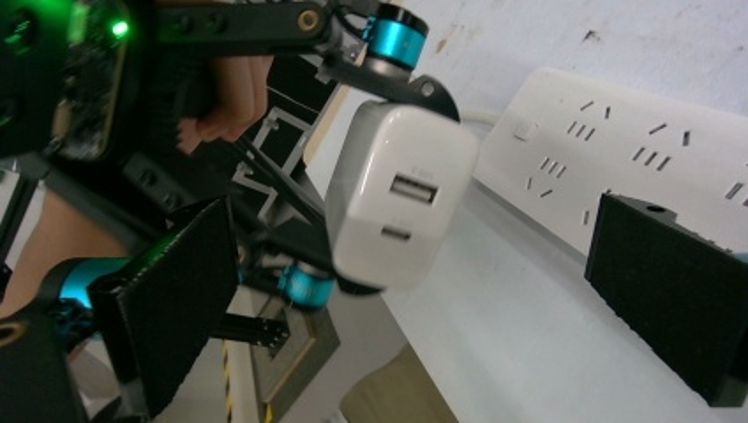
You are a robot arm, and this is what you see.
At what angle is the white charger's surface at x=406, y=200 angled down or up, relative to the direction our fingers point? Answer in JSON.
{"direction": "up", "degrees": 1}
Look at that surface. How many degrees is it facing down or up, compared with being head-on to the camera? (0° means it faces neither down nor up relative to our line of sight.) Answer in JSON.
{"direction": "down", "degrees": 15}
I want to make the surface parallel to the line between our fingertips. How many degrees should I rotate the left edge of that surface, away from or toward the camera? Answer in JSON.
{"turn": "away", "degrees": 6}
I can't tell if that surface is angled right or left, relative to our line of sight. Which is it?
Right
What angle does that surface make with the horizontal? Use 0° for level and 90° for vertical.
69 deg
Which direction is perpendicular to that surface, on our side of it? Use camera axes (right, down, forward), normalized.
(0.11, 0.29, -0.95)
